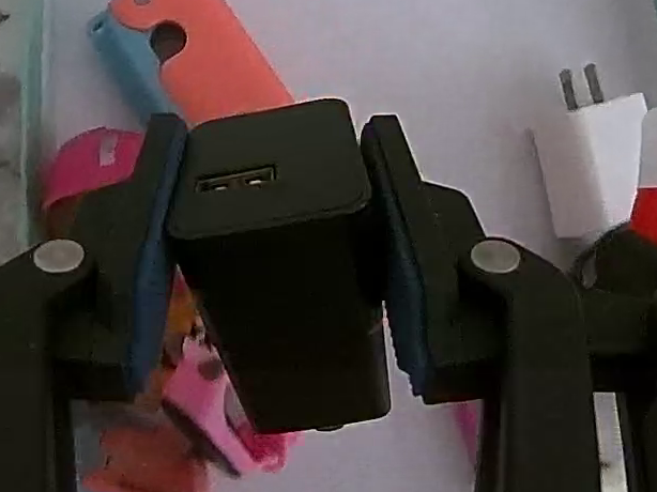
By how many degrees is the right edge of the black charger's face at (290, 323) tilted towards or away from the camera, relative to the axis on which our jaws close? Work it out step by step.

Normal (right, down, forward): [0.10, 0.62, -0.78]
Line between the fingertips: [0.99, -0.02, 0.10]
Result: 0 deg.

